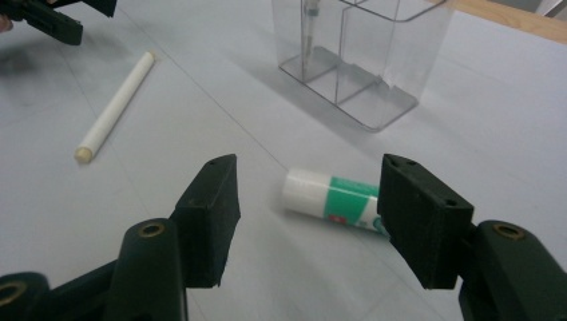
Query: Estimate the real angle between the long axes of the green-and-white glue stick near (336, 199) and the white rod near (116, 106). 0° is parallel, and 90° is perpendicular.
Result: 75°.
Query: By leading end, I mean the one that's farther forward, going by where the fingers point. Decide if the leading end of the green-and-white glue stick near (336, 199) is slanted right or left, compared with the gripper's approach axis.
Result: Left.
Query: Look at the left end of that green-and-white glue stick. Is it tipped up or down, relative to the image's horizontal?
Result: Up.
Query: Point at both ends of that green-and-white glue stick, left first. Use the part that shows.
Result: (284, 187) and (392, 212)
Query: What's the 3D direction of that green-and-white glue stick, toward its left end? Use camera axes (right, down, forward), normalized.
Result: (-0.94, -0.20, 0.27)
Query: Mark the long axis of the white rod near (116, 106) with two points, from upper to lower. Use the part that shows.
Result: (151, 53) and (79, 162)
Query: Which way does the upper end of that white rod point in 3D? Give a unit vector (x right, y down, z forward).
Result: (0.07, -0.77, 0.63)
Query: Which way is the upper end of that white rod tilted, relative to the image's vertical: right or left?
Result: Right.
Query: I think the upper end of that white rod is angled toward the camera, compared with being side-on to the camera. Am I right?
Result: No.
